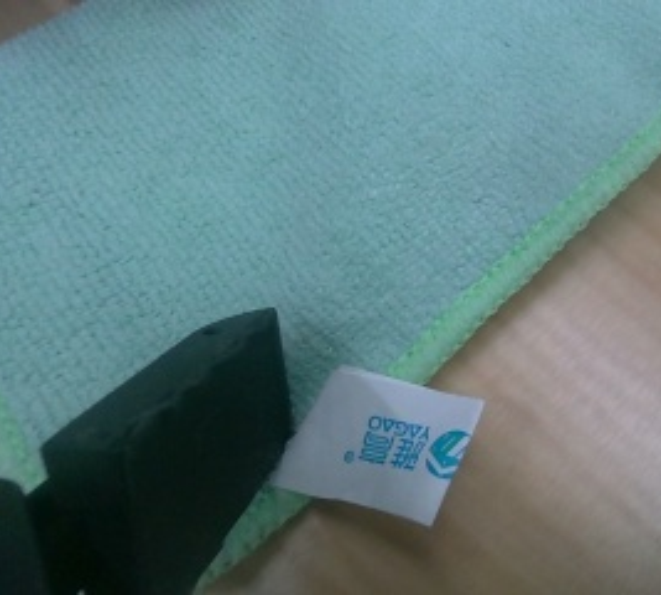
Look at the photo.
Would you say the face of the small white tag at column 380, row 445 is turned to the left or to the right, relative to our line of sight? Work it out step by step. Normal (right, down, forward): [-0.28, -0.30, -0.91]
Result: Left.
